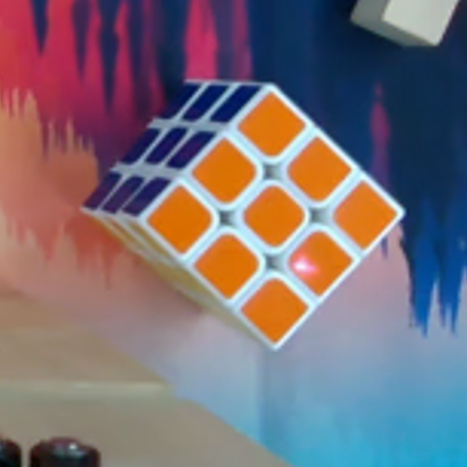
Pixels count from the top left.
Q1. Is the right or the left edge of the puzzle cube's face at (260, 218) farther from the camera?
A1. right

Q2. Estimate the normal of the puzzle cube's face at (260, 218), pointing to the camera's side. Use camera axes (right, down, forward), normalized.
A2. x=0.40, y=0.12, z=-0.91

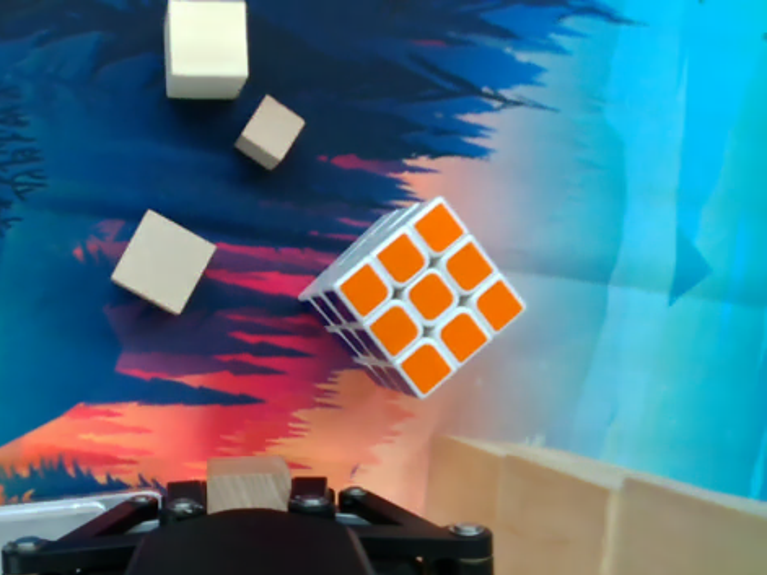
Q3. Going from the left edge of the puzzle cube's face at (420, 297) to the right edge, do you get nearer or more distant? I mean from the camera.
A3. more distant

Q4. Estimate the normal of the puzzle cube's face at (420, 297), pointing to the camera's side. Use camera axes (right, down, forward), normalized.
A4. x=0.34, y=-0.05, z=-0.94

